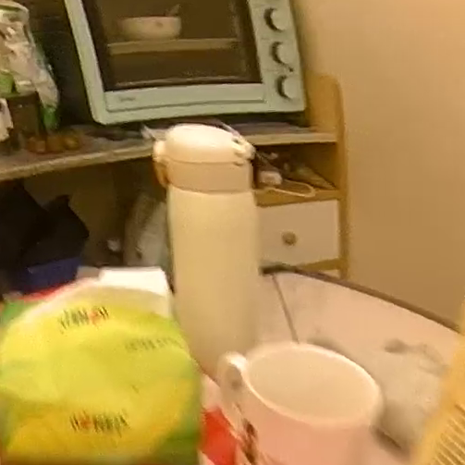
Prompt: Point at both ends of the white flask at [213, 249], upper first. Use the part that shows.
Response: [193, 123] and [222, 377]

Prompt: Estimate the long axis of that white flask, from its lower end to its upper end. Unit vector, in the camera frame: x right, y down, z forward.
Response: [-0.05, -0.97, -0.23]

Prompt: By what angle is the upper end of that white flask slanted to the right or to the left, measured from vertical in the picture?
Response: 6° left

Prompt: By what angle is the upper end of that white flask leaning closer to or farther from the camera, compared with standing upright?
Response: 6° farther

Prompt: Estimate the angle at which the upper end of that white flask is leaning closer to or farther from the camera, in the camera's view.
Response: 15° closer

